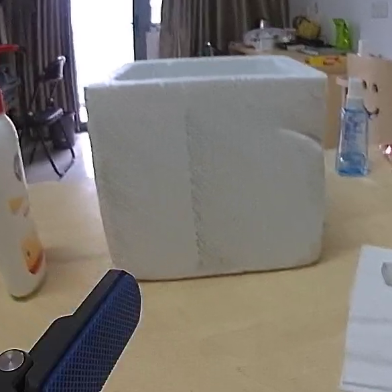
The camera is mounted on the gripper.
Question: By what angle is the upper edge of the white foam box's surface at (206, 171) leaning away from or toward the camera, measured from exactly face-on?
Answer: Toward the camera by 21 deg.

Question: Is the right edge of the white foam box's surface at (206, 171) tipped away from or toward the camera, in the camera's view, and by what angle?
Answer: Away from the camera by 2 deg.

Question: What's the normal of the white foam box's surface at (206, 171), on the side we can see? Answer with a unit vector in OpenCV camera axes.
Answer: x=0.01, y=0.41, z=-0.91

